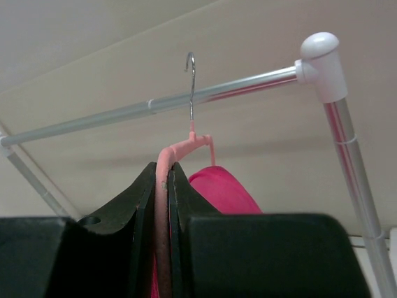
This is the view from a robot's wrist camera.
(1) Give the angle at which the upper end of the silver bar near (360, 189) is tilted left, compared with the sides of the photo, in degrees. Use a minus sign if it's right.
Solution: 16
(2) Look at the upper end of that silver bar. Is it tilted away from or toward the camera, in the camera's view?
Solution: Toward
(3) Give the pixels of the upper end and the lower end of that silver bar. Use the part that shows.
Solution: (334, 101) and (392, 297)
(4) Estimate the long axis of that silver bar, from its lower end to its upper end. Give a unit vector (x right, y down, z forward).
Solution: [-0.43, -0.77, -0.47]
